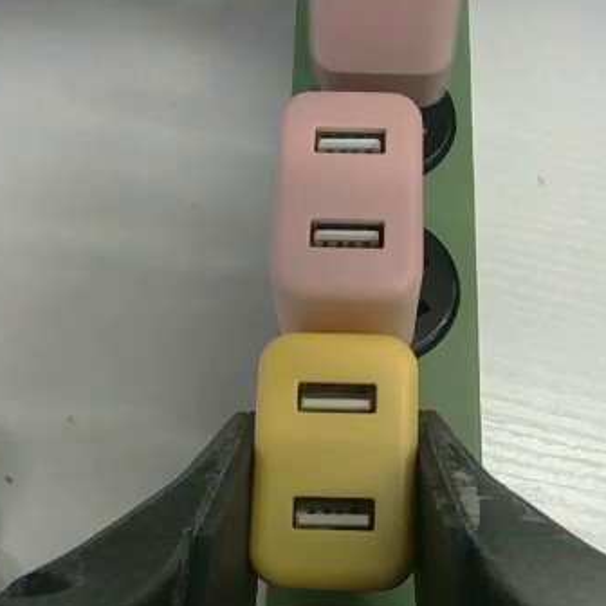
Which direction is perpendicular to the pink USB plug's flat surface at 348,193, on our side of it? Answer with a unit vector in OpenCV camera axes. (-0.04, -0.35, -0.94)
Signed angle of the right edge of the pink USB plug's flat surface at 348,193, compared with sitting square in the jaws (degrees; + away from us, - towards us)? 1
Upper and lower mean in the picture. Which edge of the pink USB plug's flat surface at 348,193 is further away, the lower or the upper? Upper.
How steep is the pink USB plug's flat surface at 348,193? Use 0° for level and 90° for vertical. 1°.
